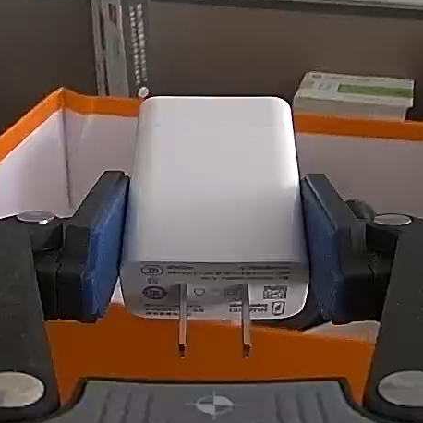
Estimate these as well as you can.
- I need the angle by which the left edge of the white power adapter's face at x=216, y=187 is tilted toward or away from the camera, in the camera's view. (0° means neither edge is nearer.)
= 1 deg away
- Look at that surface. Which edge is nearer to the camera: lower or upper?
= Lower
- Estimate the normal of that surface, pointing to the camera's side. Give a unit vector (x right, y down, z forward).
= x=-0.02, y=-0.59, z=-0.81
